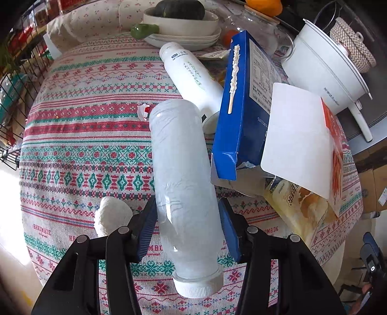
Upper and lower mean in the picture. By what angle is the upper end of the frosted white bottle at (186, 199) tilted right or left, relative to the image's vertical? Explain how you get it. Ends: upper (174, 99); lower (200, 297)
Result: left by 8 degrees
